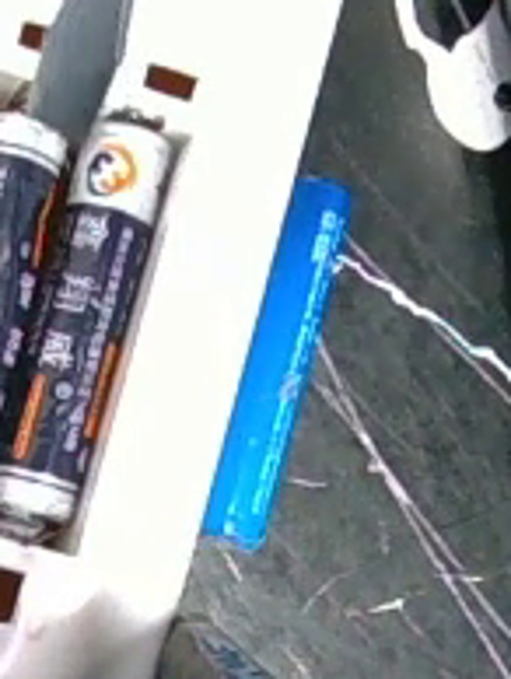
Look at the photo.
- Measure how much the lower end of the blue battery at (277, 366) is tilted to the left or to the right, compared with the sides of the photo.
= 15 deg to the left
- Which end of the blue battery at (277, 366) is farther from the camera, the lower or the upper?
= the upper end
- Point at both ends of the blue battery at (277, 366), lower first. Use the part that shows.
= (230, 545) and (325, 180)
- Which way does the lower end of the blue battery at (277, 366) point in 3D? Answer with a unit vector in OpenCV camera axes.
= (-0.24, 0.95, -0.19)
